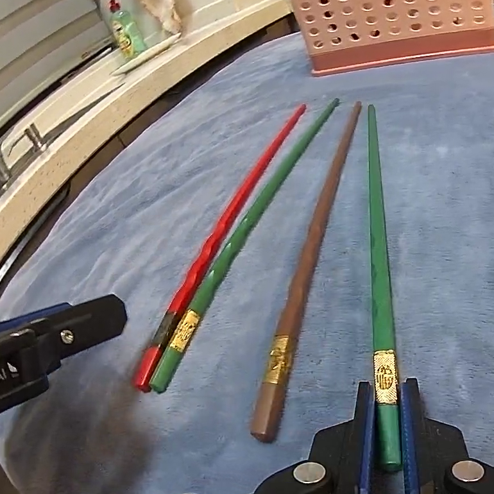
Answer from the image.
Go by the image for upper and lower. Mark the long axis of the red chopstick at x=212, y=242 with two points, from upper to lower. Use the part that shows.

x=305, y=104 and x=139, y=389

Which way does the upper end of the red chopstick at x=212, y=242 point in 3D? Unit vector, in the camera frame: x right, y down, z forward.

[0.38, -0.72, 0.59]

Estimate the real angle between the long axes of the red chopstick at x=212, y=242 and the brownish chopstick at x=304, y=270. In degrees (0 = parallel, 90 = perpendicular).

5°

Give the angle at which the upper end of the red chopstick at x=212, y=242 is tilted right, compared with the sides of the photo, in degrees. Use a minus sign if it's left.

30

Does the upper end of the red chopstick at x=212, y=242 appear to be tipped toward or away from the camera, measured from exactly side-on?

away

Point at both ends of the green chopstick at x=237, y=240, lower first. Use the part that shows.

x=154, y=392 and x=337, y=98

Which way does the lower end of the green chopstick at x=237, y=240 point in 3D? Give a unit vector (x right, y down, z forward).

[-0.43, 0.72, -0.55]

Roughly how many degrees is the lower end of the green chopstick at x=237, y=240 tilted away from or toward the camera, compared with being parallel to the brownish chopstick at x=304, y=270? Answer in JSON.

{"direction": "away", "degrees": 6}

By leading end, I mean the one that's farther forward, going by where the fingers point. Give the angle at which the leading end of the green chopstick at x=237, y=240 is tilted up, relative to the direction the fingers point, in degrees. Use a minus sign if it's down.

39

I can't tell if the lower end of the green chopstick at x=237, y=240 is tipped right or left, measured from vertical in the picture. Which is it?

left

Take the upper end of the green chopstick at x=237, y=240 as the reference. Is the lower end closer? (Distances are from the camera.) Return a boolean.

true

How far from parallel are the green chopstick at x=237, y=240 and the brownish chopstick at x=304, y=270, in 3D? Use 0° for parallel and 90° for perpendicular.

9°

